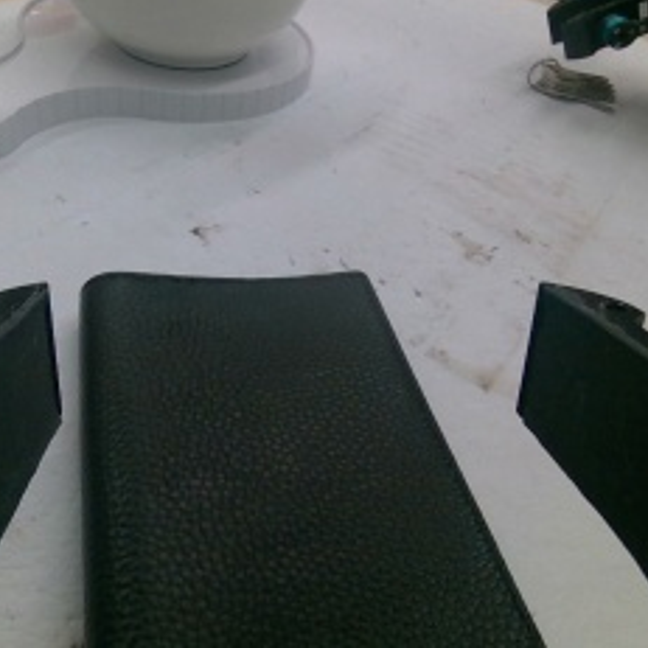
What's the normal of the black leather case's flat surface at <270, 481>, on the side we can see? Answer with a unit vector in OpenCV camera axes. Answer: [0.23, -0.70, -0.67]
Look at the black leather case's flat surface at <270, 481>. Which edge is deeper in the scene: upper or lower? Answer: Upper.
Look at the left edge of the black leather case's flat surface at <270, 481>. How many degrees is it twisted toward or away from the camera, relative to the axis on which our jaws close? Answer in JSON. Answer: {"direction": "toward", "degrees": 7}
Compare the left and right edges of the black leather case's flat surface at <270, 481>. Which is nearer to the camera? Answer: Left.
